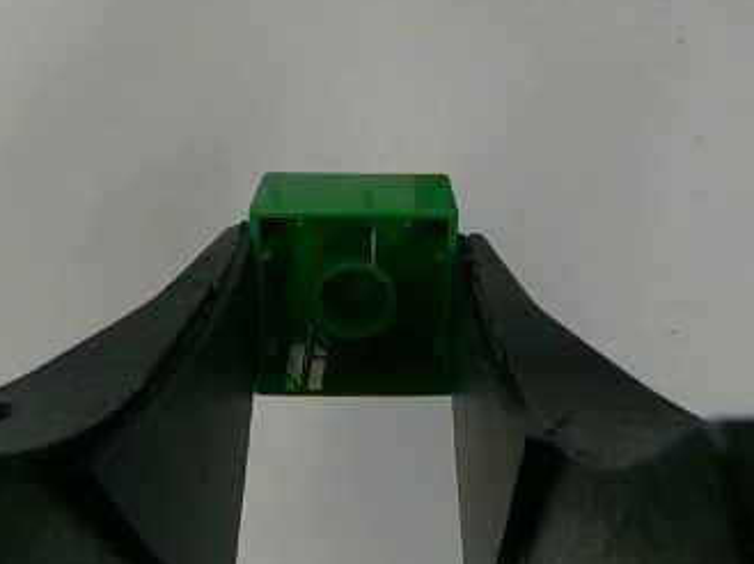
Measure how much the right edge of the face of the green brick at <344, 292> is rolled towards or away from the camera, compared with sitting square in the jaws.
5° away

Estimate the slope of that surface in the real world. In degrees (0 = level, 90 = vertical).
34°

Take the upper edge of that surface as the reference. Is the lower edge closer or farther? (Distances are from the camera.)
farther

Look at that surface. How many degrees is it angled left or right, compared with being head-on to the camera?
1° right

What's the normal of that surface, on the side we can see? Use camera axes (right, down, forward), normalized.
[0.06, 0.33, -0.94]

